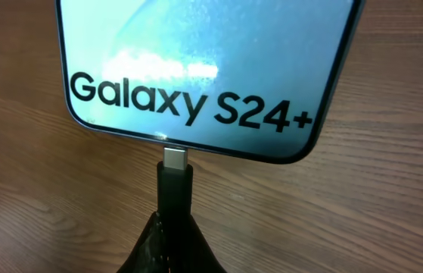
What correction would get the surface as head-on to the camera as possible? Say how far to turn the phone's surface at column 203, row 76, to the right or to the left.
Turn it 7° to the right.
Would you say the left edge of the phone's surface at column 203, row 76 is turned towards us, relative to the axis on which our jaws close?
No.
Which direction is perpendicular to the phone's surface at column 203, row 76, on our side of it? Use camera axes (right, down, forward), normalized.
[-0.09, 0.36, -0.93]
